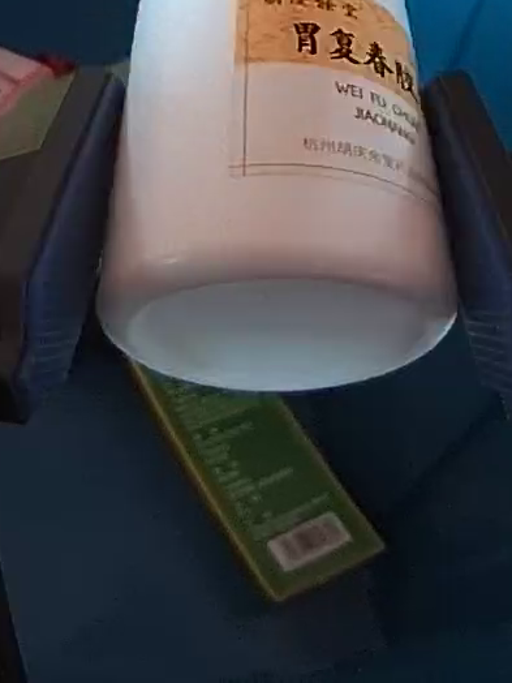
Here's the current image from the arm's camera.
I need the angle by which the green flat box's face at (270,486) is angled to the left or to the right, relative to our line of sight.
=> 8° right
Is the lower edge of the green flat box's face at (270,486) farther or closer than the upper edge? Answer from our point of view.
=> Closer
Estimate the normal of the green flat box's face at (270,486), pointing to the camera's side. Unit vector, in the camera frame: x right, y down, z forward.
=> (0.12, -0.45, -0.88)
